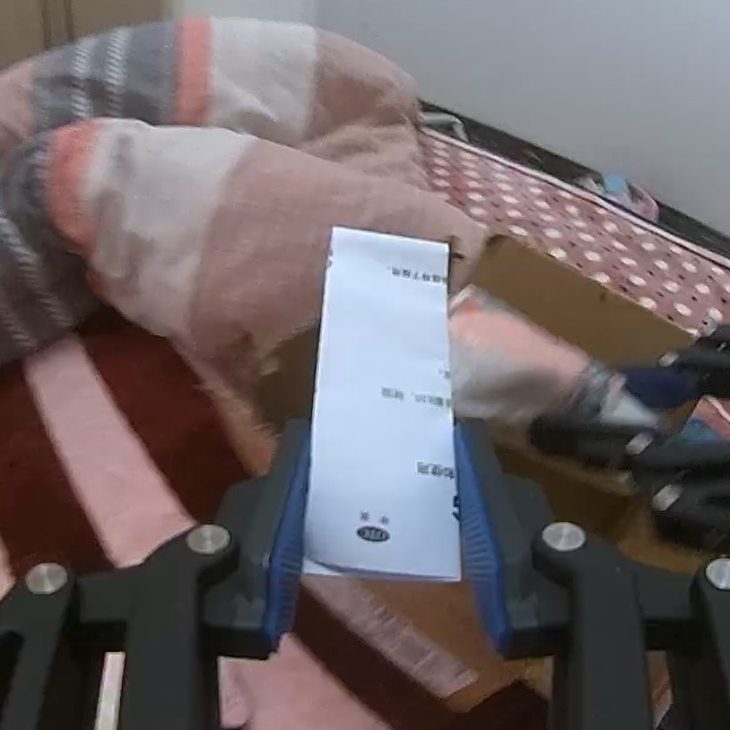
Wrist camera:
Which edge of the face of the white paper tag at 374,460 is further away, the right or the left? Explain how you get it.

Normal (right, down, forward): (0.17, -0.54, -0.82)
Result: the right edge

